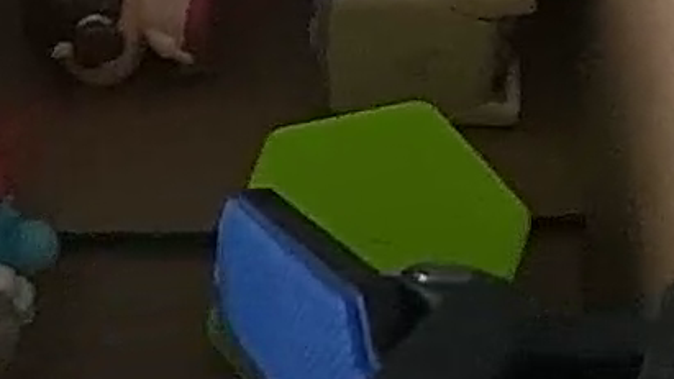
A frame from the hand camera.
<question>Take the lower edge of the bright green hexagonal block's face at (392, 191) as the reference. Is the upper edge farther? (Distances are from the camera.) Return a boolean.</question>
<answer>True</answer>
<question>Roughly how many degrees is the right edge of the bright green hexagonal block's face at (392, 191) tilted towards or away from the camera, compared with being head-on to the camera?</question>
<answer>Away from the camera by 3°</answer>
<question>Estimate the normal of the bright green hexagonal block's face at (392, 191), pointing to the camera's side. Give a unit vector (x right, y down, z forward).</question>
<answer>(0.01, -0.30, -0.95)</answer>
